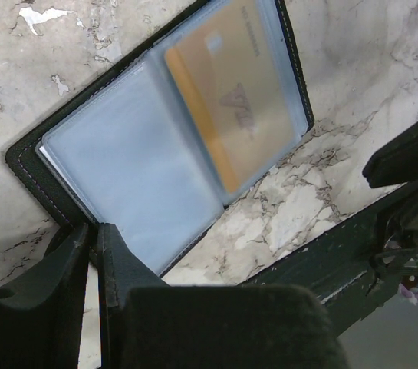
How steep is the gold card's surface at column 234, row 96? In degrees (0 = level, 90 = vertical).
2 deg

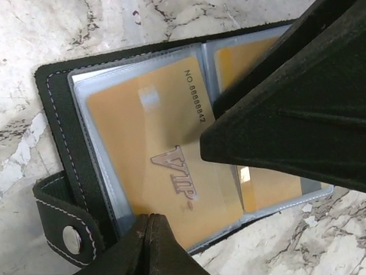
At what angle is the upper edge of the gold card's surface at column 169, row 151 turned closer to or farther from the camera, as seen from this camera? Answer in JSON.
{"direction": "closer", "degrees": 3}

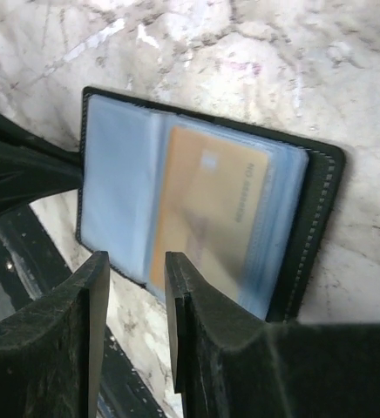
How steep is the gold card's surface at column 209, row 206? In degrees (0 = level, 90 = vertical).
2 deg

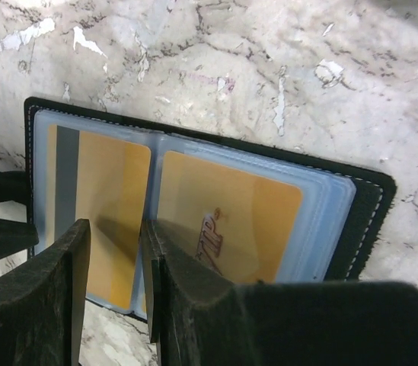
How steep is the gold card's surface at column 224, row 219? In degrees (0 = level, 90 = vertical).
3 deg

